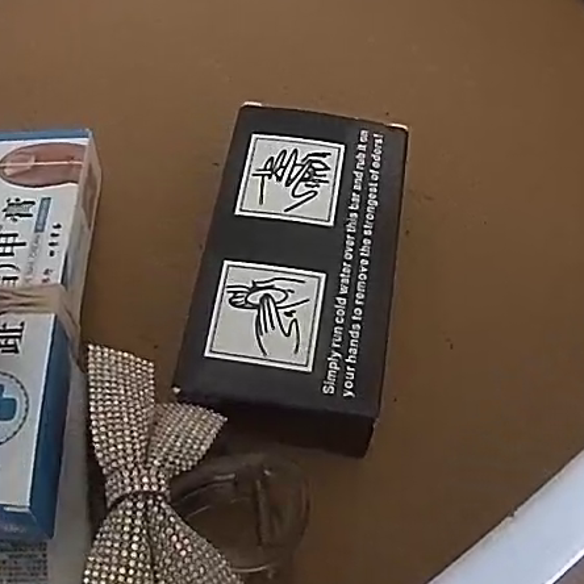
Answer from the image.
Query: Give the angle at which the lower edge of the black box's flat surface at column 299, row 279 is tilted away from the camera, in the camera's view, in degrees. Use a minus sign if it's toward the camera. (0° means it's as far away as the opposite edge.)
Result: -25
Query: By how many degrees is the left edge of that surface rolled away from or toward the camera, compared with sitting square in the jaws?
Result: 2 deg toward the camera
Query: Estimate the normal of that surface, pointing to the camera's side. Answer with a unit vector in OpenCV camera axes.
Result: (0.01, -0.40, -0.92)
